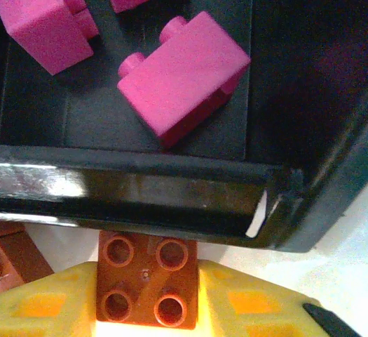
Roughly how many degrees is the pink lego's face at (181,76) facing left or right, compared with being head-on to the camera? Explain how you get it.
Normal (right, down, forward): (0.02, -0.06, -1.00)
Result: 0 deg

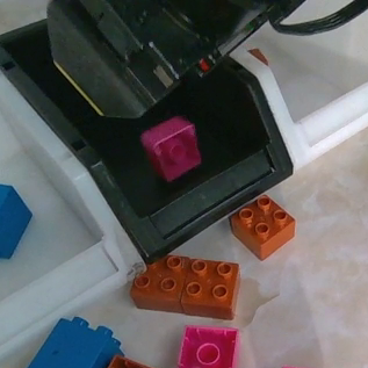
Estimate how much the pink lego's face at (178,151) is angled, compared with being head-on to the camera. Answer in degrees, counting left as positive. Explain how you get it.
Normal (right, down, forward): (0.36, 0.48, -0.80)
Result: -22

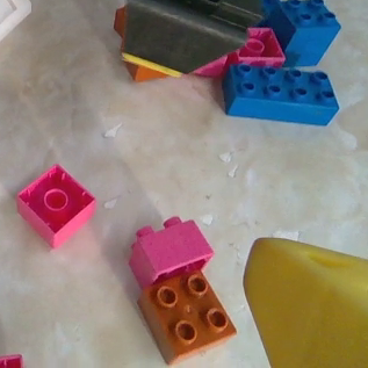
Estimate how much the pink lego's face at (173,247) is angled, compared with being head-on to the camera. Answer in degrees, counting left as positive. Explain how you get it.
Normal (right, down, forward): (0.21, -0.53, -0.82)
Result: -12

